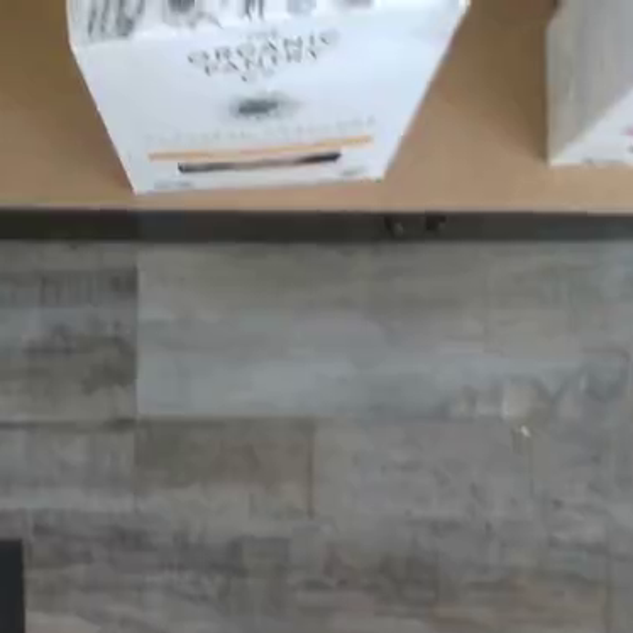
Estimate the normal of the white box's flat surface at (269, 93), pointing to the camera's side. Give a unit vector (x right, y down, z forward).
x=0.08, y=0.99, z=-0.14

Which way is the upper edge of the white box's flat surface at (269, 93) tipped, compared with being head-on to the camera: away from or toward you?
Toward.

